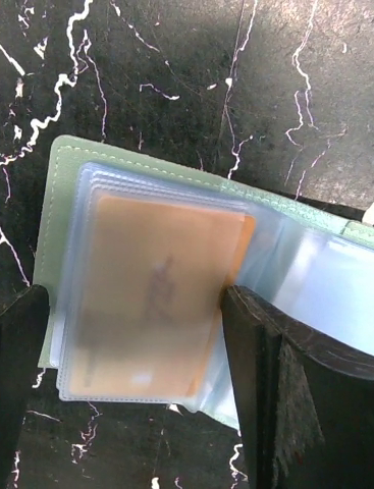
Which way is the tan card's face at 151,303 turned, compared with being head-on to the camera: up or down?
down
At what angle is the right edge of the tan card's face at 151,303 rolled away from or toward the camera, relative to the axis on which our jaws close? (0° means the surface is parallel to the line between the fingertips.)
4° toward
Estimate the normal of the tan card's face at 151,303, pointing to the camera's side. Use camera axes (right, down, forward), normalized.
(0.03, 0.40, -0.92)
